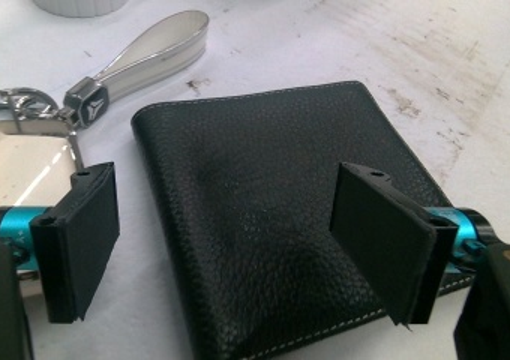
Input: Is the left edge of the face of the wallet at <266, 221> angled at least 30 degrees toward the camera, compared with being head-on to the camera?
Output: No
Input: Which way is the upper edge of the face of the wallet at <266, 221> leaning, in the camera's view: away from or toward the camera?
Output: Away
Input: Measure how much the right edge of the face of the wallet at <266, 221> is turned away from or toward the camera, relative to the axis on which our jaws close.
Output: Away by 7 degrees
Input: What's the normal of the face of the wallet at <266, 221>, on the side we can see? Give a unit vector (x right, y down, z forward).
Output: (0.27, -0.50, -0.82)
